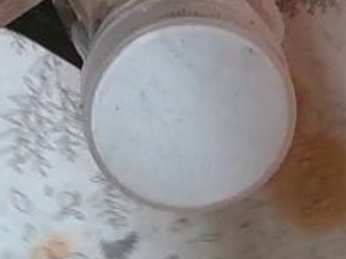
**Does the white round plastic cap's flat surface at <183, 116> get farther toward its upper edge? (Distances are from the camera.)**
no

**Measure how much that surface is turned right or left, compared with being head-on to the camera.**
3 deg right

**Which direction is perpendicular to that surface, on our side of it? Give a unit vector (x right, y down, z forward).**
[0.04, 0.41, -0.91]

